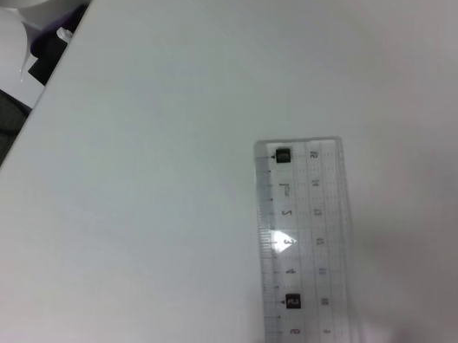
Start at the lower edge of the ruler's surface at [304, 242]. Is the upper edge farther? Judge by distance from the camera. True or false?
false
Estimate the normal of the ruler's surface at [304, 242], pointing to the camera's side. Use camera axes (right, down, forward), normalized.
(-0.06, 0.07, -1.00)
